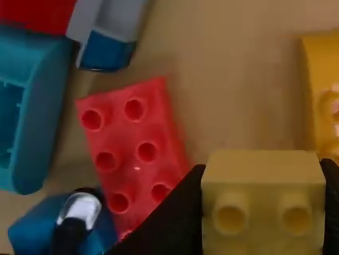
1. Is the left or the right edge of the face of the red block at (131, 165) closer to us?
right
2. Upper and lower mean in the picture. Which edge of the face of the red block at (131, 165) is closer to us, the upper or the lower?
upper
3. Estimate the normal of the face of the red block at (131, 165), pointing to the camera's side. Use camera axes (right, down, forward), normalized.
x=-0.28, y=0.26, z=-0.92
